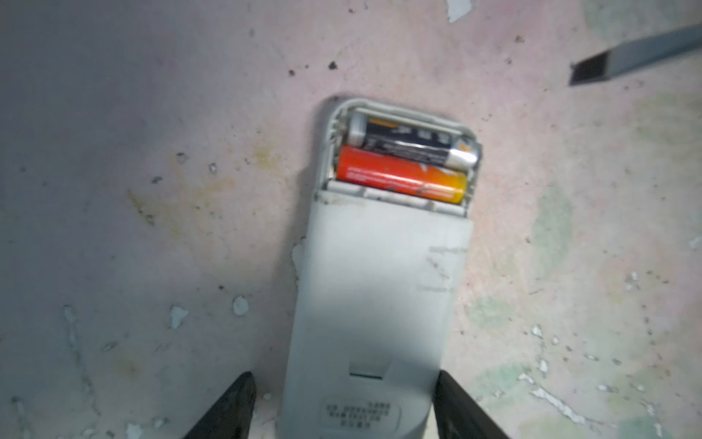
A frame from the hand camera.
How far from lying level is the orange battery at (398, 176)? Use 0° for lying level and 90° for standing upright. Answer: 1°
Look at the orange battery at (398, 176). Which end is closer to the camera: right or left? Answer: left
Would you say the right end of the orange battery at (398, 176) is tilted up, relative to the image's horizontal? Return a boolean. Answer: false
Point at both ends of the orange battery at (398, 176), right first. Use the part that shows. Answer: (464, 192) and (337, 161)
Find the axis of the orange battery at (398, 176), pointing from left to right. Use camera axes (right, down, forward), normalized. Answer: (0.97, 0.21, 0.10)
